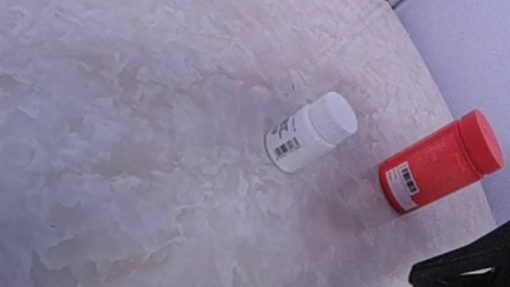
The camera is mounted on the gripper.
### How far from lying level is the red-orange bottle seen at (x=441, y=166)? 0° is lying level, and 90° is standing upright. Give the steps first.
Ends: right (x=495, y=135); left (x=385, y=195)
Axis, left to right (right, down, forward): [0.62, -0.49, -0.61]
Up: [0.63, -0.47, -0.62]
Result: 89°

